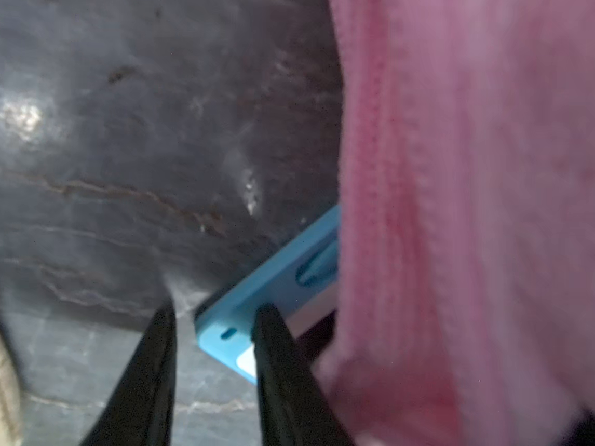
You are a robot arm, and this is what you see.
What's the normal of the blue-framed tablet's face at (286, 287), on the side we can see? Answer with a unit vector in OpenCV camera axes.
(0.28, 0.50, -0.82)
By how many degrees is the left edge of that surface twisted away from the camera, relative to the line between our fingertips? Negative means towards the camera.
-3
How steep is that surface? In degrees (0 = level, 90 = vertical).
10°
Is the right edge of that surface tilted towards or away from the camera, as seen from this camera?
Away
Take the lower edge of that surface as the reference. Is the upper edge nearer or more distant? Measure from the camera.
Nearer
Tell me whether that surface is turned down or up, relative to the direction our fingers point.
Up
